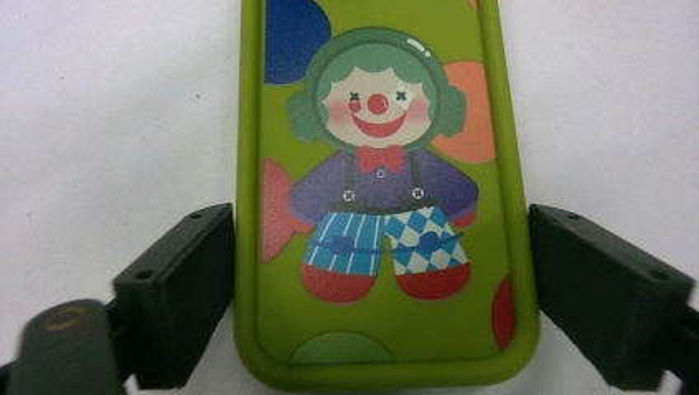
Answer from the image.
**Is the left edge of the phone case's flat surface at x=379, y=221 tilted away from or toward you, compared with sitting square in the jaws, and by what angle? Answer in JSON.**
{"direction": "none", "degrees": 0}

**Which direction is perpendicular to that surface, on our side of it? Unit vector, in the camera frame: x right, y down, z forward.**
x=-0.01, y=-0.13, z=-0.99

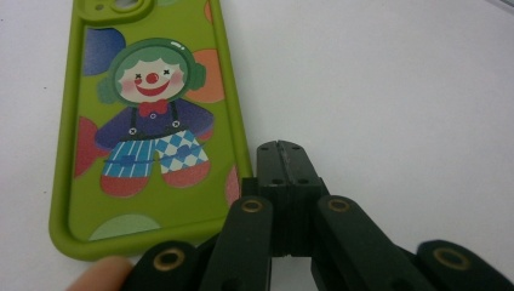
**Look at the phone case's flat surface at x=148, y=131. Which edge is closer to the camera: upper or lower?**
Lower.

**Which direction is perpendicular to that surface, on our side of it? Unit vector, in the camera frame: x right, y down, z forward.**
x=-0.02, y=-0.36, z=-0.93

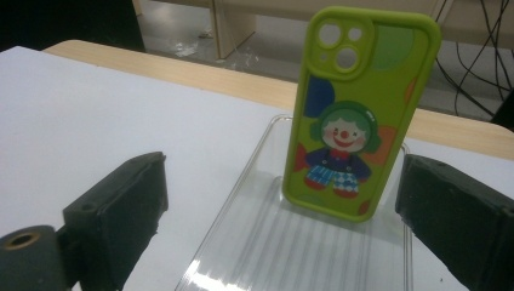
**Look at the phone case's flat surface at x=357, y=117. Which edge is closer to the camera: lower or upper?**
Upper.

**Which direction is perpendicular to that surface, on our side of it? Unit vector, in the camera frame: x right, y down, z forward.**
x=-0.34, y=0.43, z=-0.83

